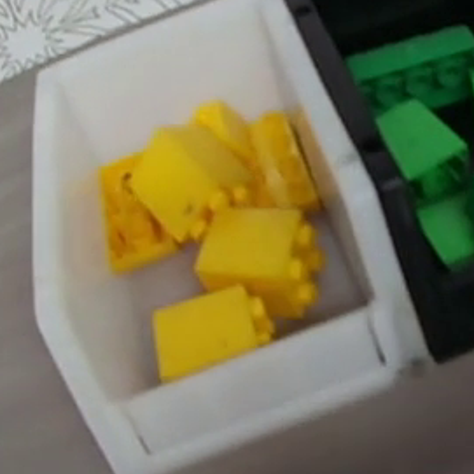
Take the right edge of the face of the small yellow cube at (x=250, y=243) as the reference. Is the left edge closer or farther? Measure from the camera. Farther.
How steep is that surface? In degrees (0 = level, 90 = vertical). 4 degrees.
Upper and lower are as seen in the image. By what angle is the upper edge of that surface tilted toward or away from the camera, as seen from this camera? 35 degrees away from the camera.
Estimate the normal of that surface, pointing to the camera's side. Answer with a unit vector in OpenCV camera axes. x=-0.33, y=-0.55, z=-0.77
